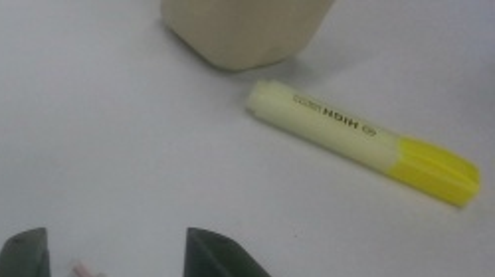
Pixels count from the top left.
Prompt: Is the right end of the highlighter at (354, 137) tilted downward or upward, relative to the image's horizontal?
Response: Down.

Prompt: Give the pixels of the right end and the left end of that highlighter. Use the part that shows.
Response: (479, 189) and (252, 93)

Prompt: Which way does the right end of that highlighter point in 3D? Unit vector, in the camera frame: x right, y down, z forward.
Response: [0.89, 0.45, 0.04]

